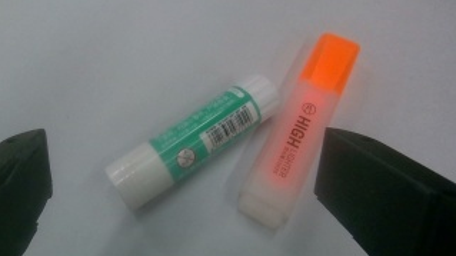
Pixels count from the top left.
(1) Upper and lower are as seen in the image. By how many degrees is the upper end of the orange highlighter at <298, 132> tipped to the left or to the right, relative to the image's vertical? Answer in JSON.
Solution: {"direction": "right", "degrees": 26}
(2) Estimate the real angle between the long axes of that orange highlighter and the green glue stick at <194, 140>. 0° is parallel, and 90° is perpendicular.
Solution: 23°.
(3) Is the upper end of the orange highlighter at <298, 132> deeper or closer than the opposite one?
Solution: Deeper.
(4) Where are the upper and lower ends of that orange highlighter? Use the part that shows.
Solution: <343, 37> and <256, 220>
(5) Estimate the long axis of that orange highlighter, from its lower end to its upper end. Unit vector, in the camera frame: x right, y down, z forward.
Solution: [0.44, -0.79, 0.43]
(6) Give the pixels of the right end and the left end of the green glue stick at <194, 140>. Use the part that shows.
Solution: <273, 86> and <118, 192>
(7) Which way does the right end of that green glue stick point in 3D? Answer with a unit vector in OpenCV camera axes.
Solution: [0.75, -0.54, 0.38]
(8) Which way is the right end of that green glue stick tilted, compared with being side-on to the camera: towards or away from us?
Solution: Away.
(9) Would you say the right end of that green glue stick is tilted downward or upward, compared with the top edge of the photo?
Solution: Up.
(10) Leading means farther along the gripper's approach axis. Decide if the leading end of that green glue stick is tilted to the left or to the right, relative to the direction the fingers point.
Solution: Right.
